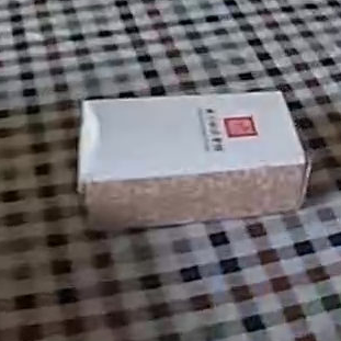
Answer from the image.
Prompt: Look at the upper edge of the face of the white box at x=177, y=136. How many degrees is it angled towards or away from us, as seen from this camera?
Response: away by 47°

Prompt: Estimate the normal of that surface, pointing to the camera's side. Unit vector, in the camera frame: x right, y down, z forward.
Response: x=0.01, y=-0.69, z=-0.72

